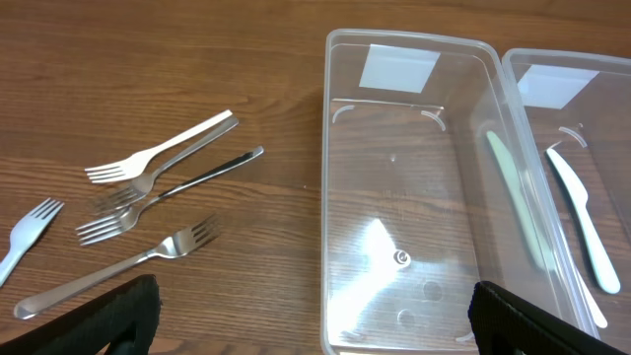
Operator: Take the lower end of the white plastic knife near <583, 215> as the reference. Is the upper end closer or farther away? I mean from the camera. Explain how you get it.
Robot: Ends: upper <557, 145>; lower <613, 293>
Axis, lower to upper (right, down, forward): (0.05, -0.88, 0.48)
Result: Farther away
